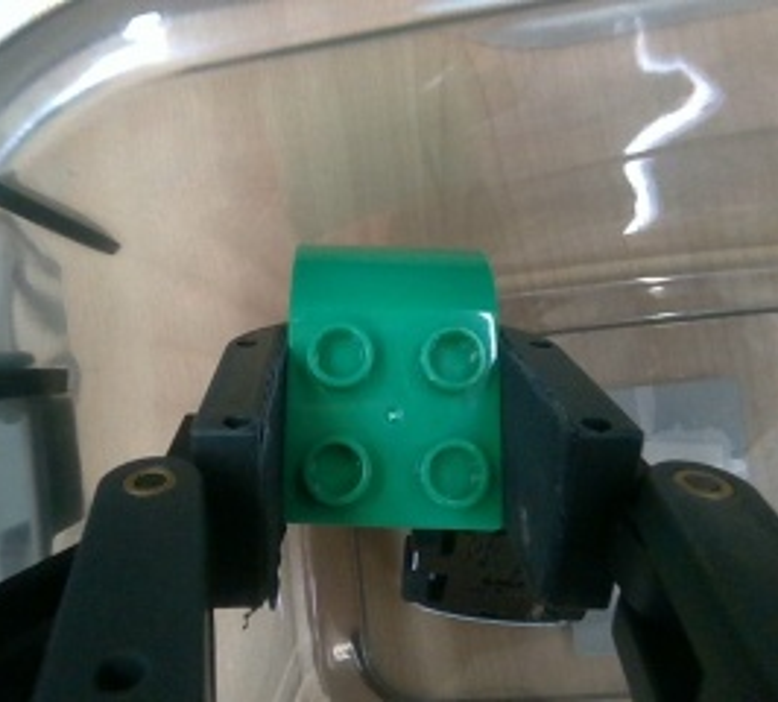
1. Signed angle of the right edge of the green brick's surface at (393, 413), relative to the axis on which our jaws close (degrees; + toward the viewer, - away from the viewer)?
2
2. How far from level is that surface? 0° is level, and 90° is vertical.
5 degrees
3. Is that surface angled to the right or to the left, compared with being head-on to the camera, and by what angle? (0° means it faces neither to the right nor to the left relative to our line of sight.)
right by 4 degrees
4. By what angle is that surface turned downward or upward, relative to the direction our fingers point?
up by 18 degrees
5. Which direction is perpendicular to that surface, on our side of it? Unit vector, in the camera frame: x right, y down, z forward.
[0.07, 0.00, -1.00]
